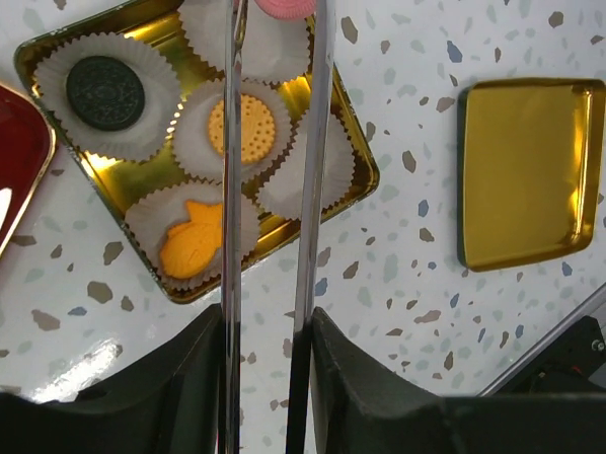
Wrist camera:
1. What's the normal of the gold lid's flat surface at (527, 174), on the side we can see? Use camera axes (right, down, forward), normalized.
x=0.36, y=0.12, z=-0.92
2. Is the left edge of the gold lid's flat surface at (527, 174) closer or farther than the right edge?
closer
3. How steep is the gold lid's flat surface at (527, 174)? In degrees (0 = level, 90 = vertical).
1 degree
